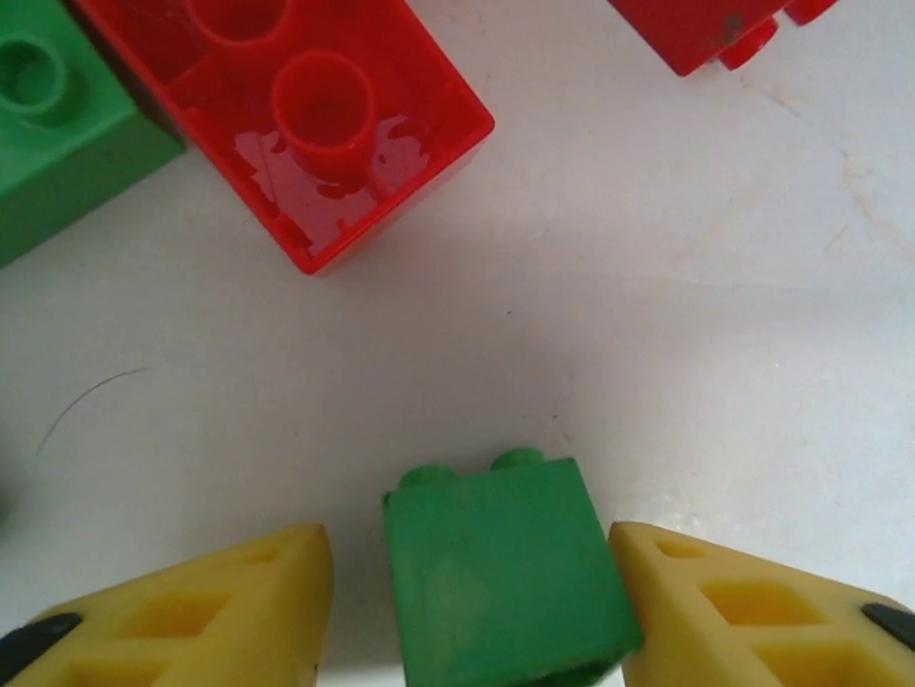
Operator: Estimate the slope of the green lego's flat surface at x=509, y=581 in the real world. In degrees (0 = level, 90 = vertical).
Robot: 44 degrees
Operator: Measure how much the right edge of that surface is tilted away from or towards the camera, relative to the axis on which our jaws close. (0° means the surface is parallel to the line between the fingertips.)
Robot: 2 degrees away
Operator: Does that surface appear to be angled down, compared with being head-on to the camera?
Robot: no
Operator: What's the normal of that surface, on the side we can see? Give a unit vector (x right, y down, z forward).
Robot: x=0.01, y=-0.63, z=-0.78
